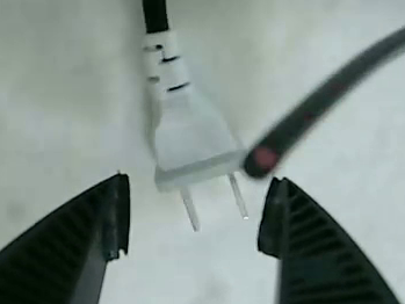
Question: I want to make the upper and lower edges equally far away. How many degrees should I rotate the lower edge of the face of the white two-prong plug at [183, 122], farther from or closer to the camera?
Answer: turn it closer to the camera by 25 degrees

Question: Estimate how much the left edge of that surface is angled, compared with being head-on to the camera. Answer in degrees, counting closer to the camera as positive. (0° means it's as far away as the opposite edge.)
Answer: 3

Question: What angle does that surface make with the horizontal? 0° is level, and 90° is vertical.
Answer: 1 degree

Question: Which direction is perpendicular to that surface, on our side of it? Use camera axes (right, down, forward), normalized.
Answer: [0.07, 0.47, -0.88]

